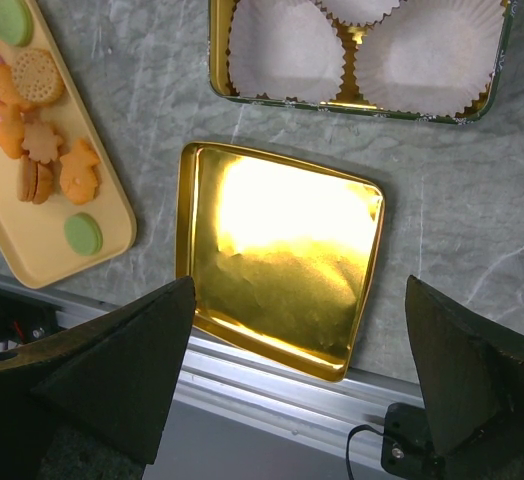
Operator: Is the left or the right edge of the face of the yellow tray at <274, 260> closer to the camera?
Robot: The right edge.
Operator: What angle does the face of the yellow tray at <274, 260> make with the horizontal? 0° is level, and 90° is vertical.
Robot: 0°.
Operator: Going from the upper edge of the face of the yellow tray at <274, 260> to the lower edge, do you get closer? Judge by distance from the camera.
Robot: No.
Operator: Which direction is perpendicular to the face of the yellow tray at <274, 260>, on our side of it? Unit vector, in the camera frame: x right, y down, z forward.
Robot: x=-0.48, y=0.29, z=-0.83
